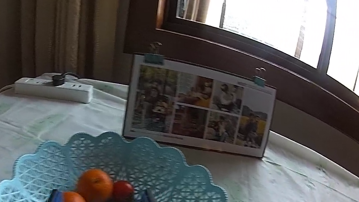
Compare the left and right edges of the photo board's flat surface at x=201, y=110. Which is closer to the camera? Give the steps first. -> Normal (right, down, forward): [0.25, 0.07, -0.97]
Result: left
